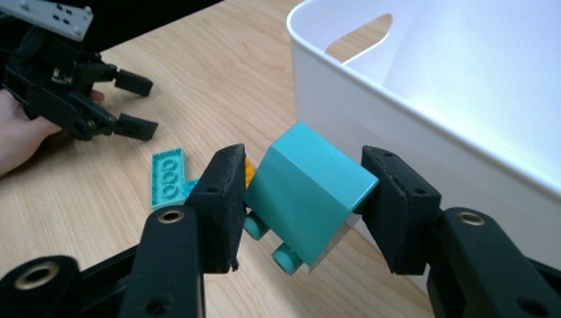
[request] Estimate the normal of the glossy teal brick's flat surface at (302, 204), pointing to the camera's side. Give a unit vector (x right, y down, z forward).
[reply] x=-0.51, y=0.09, z=-0.85
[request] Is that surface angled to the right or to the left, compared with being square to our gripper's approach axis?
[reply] to the left
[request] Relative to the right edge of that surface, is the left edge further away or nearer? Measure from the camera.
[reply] further away
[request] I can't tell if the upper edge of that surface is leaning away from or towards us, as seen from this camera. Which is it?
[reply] towards us
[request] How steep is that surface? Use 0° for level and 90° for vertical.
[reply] 50 degrees
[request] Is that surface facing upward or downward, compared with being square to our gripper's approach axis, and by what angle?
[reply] upward by 12 degrees
